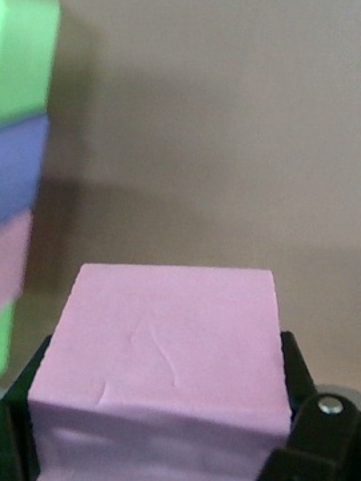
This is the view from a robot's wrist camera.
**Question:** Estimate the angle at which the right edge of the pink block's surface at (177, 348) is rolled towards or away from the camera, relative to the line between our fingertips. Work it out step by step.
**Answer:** Normal (right, down, forward): x=0.00, y=-0.87, z=-0.49
Line between the fingertips: x=1.00, y=-0.01, z=-0.04
Result: 2 degrees away

